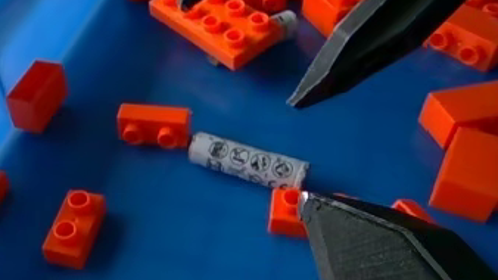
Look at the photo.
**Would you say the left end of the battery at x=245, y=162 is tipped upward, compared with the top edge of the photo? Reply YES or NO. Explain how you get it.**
Ends: left x=189, y=145; right x=305, y=179
Result: YES

